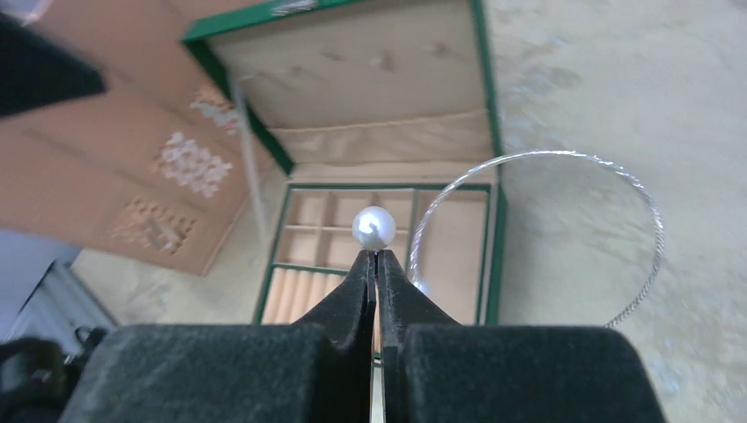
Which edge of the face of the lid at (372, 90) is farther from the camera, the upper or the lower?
lower
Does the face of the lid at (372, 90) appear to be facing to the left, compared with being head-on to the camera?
yes
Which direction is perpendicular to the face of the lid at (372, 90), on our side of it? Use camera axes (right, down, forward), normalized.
x=-0.27, y=0.79, z=-0.55
